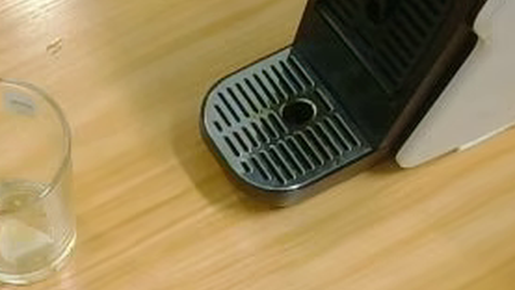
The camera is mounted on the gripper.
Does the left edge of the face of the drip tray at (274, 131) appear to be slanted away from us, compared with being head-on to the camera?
No.
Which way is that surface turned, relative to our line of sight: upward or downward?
Up.
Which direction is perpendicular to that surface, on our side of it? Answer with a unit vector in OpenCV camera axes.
x=0.18, y=-0.55, z=-0.81
